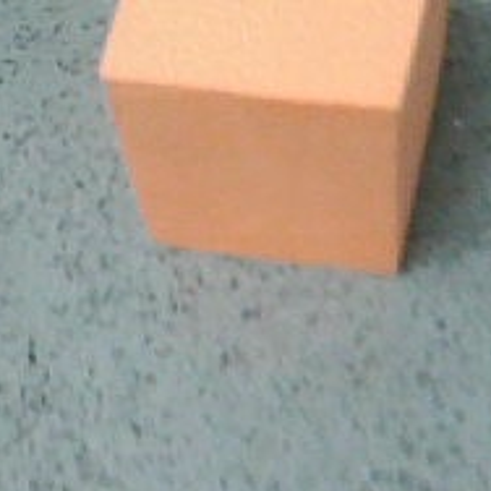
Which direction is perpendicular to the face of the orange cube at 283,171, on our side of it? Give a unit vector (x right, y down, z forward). x=-0.21, y=0.85, z=-0.48
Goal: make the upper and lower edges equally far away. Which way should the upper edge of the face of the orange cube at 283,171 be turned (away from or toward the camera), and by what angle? Turn it away from the camera by 57 degrees.
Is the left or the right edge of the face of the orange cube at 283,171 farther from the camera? Left.
